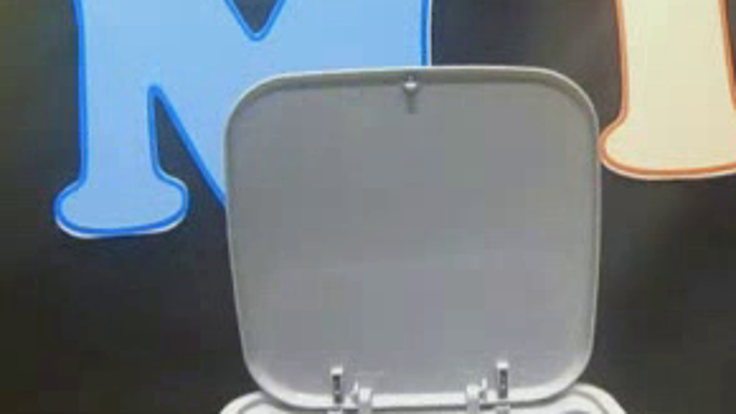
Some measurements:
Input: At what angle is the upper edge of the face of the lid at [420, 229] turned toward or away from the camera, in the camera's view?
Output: 13 degrees toward the camera
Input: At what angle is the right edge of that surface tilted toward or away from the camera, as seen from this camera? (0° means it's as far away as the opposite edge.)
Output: 3 degrees away from the camera
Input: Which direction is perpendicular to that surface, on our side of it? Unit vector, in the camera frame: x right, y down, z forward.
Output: x=-0.01, y=0.19, z=-0.98
